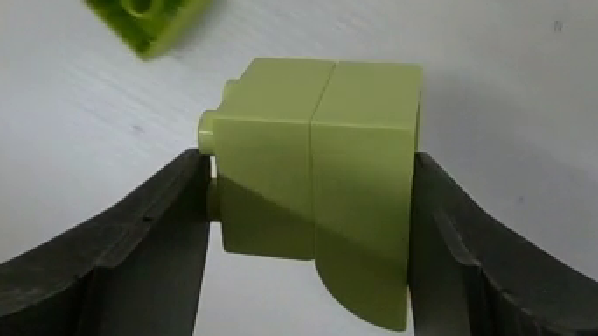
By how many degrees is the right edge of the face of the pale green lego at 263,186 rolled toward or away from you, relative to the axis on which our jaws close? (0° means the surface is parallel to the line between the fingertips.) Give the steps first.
Normal (right, down, forward): [-0.16, 0.50, -0.85]
Line between the fingertips: [1.00, 0.01, -0.06]
Result: Toward by 6°.

